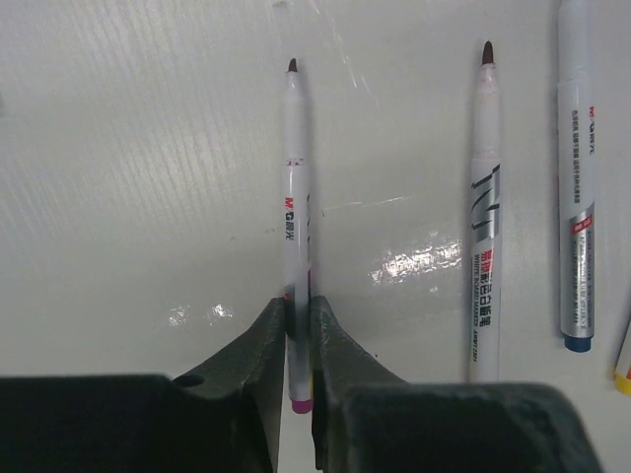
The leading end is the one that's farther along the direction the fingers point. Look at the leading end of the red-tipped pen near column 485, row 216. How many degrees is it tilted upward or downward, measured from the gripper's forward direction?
up by 57 degrees

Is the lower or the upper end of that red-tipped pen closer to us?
upper

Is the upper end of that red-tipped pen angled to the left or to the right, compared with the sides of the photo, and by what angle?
0 degrees

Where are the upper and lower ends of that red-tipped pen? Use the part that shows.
column 485, row 42 and column 484, row 383

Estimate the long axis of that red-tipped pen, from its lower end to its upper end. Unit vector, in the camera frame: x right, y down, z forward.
[-0.10, -0.97, -0.24]

